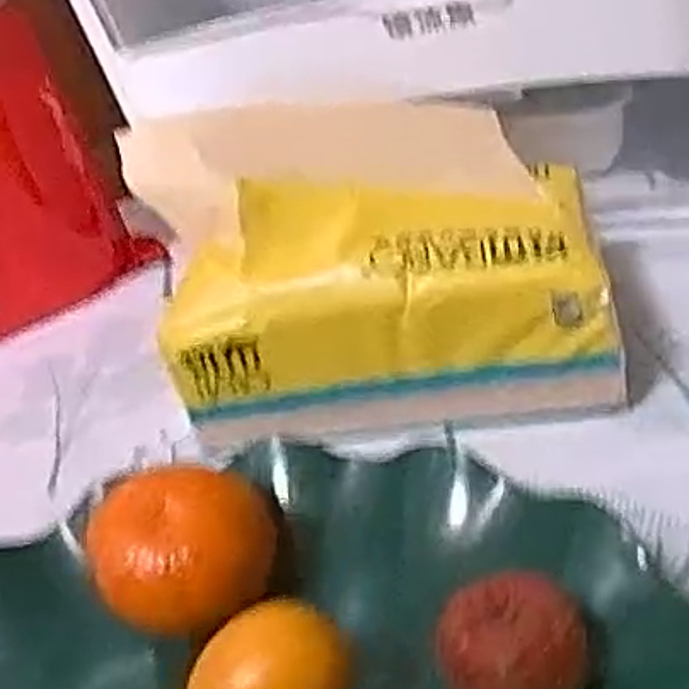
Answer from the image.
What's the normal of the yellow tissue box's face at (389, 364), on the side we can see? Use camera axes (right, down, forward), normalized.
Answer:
[-0.11, 0.44, -0.89]
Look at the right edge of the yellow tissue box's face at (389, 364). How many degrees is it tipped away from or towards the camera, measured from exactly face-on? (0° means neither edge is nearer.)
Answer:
5 degrees towards
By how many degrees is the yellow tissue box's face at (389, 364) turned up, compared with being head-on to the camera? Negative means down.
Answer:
-27
